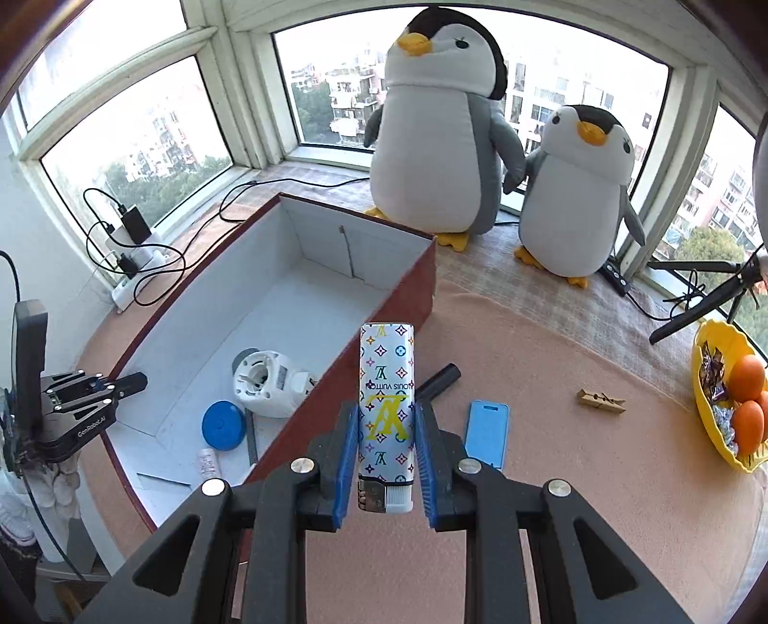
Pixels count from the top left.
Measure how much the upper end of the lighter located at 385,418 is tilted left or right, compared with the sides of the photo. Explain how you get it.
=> Ends: upper 385,323; lower 386,513
Result: 0 degrees.
